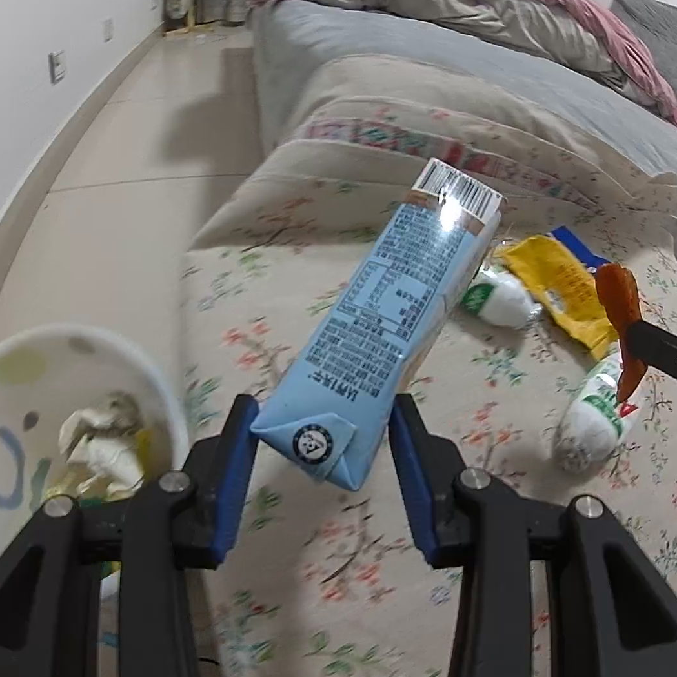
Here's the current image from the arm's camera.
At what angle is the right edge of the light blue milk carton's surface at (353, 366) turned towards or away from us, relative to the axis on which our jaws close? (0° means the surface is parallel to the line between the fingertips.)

towards by 6°

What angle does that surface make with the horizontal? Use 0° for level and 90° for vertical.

19°

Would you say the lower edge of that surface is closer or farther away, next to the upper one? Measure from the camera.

closer

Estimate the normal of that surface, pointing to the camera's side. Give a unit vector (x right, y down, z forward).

(-0.05, -0.35, -0.93)

